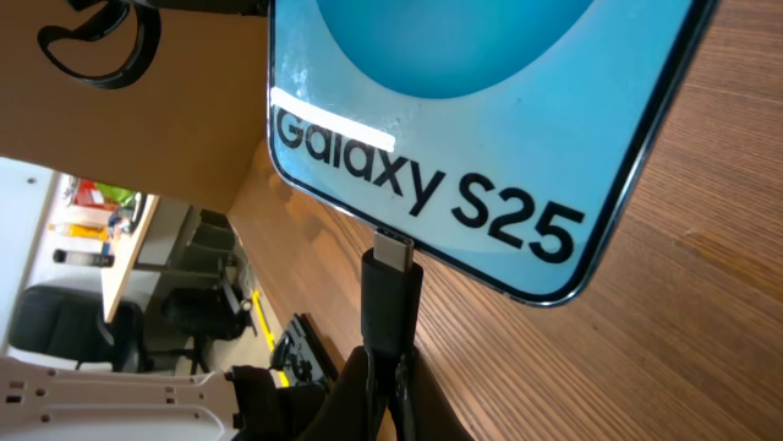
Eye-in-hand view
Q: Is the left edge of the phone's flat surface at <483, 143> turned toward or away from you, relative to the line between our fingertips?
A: Away from me
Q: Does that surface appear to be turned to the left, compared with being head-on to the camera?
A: Yes
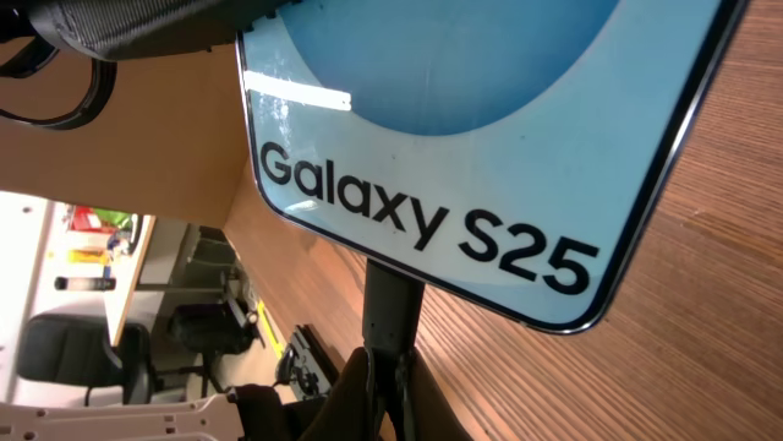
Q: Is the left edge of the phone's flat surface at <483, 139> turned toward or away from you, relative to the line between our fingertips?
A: Away from me
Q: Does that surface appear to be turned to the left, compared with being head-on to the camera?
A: Yes
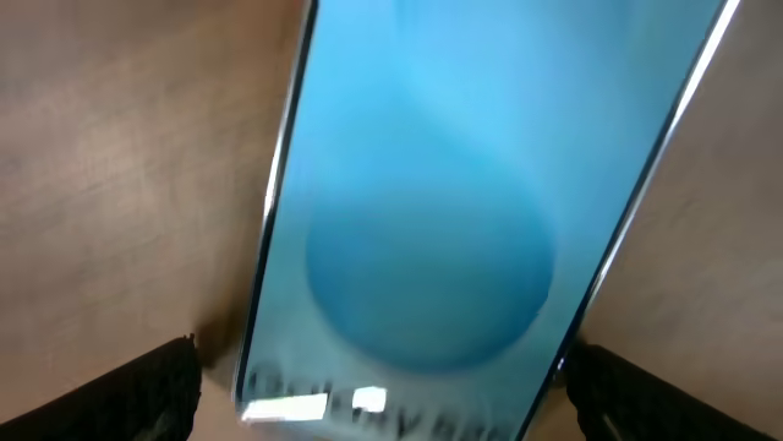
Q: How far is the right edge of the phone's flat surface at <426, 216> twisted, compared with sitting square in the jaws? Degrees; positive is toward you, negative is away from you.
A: 2
